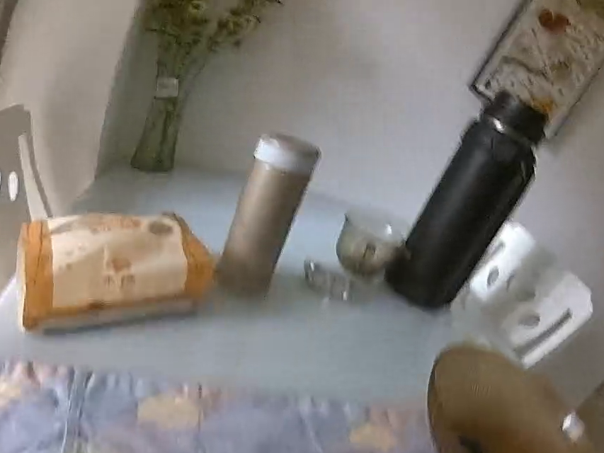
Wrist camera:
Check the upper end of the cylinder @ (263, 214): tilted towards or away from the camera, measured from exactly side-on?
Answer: towards
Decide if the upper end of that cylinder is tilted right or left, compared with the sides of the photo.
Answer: right
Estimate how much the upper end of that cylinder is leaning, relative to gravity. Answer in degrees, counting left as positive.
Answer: 0
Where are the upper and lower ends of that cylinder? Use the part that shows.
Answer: (293, 137) and (236, 293)
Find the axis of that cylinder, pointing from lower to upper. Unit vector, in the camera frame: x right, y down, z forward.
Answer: (0.34, -0.88, -0.33)
